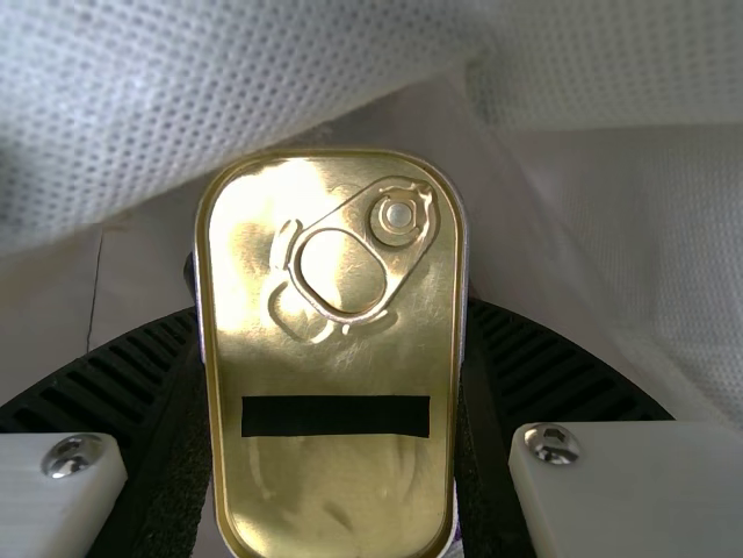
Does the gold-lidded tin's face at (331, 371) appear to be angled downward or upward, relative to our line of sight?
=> Downward
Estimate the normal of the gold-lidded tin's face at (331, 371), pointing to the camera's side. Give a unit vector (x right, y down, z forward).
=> x=0.01, y=0.12, z=-0.99
